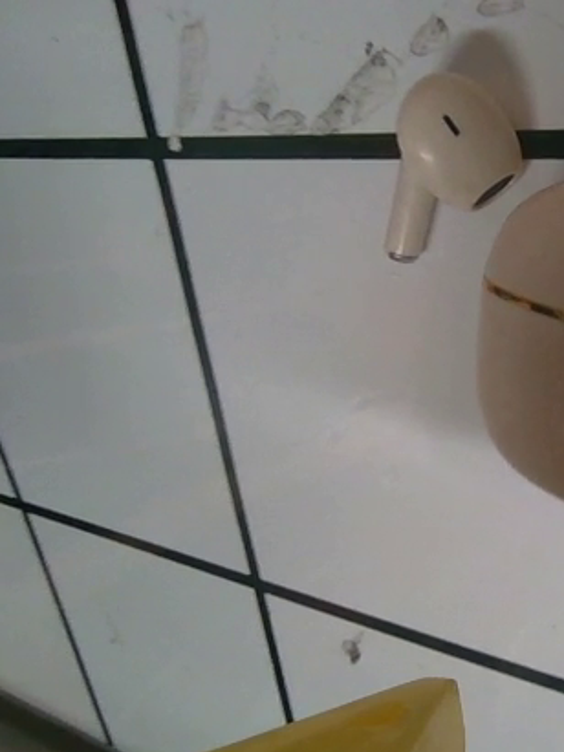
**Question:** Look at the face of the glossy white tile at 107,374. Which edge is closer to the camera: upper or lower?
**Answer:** Upper.

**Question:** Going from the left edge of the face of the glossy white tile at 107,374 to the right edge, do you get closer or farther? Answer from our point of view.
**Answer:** Closer.

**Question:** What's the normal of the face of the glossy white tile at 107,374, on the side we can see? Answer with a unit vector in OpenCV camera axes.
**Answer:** x=-0.72, y=0.30, z=-0.62

